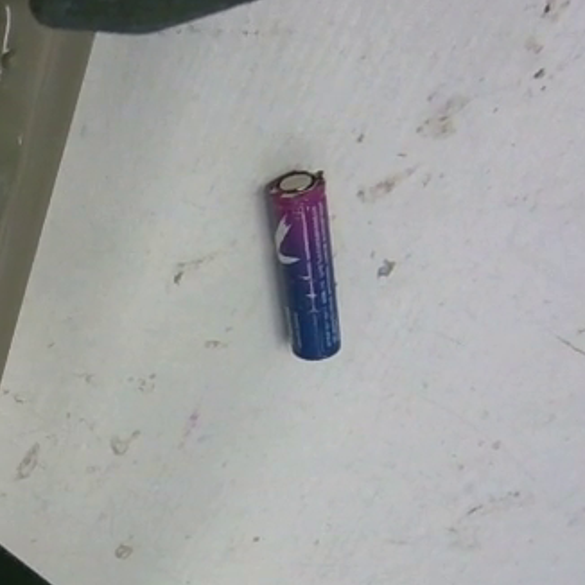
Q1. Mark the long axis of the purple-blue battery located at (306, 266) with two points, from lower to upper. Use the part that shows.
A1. (318, 360) and (293, 171)

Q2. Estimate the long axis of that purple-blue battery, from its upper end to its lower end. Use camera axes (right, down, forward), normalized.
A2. x=0.13, y=0.82, z=0.56

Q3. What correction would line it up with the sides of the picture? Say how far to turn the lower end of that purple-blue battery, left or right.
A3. Turn it 8° left.

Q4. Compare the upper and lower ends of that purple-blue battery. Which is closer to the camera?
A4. Upper.

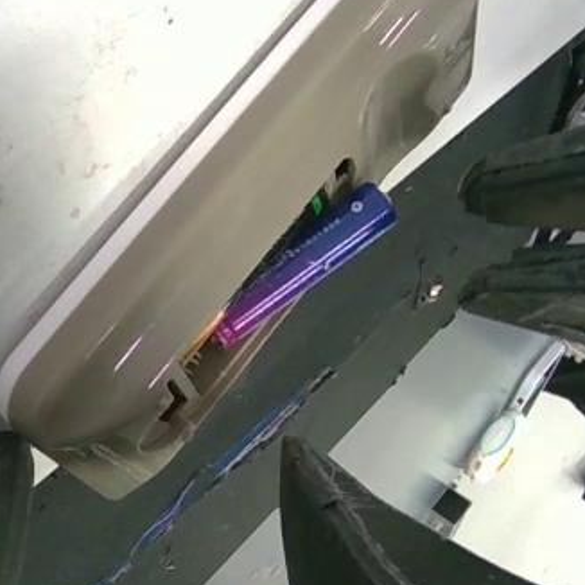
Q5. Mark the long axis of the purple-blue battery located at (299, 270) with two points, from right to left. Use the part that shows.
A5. (388, 198) and (214, 338)

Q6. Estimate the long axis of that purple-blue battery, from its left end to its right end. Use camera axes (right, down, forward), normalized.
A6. x=0.75, y=-0.61, z=0.25

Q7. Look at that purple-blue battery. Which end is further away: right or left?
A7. Right.

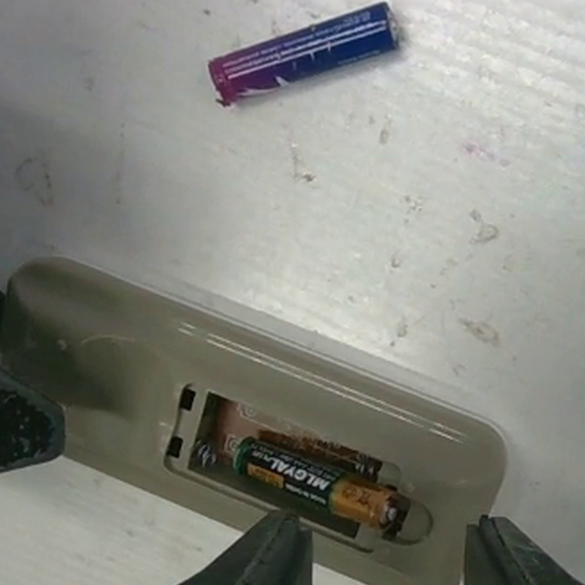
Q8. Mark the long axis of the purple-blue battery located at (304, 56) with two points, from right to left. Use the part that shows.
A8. (397, 34) and (210, 78)

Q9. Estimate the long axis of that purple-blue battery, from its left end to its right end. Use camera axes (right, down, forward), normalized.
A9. x=0.94, y=-0.17, z=-0.30

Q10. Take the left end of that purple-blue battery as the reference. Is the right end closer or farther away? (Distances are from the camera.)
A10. Closer.

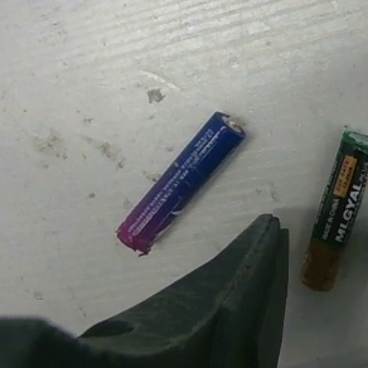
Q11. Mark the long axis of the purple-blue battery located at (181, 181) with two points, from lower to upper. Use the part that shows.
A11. (125, 245) and (235, 120)

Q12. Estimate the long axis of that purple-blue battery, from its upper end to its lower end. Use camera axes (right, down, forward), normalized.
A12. x=-0.61, y=0.72, z=0.34

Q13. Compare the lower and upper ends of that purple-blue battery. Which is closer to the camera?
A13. Upper.

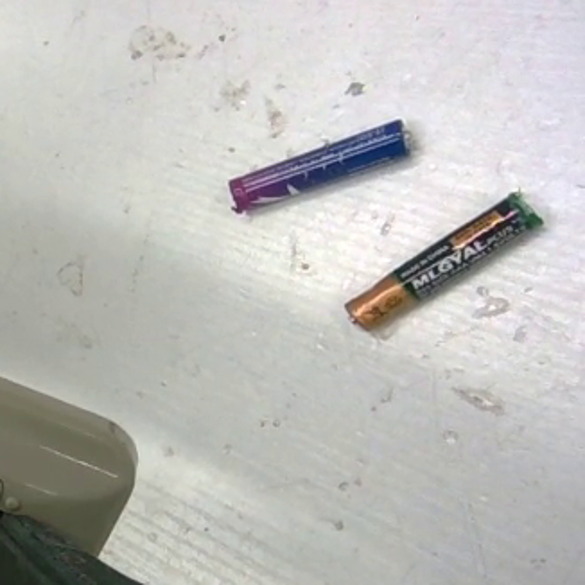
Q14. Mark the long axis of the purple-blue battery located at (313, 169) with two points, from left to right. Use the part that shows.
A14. (230, 197) and (407, 137)

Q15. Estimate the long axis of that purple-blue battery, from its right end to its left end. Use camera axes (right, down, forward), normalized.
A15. x=-0.95, y=0.23, z=0.21

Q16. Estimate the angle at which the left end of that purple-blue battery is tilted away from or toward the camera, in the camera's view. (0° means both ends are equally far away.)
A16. 9° away.

